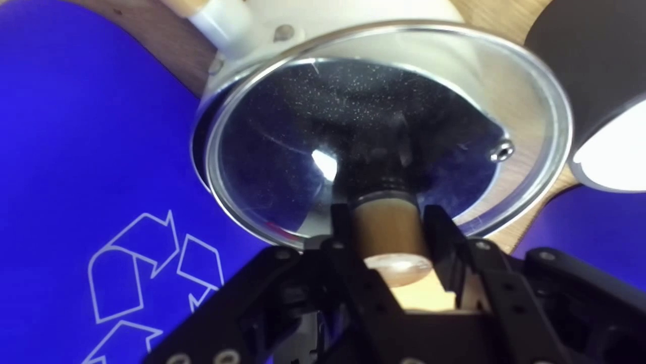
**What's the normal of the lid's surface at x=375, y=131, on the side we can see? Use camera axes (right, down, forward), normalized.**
(0.01, 0.69, -0.73)

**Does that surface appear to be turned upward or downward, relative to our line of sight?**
down

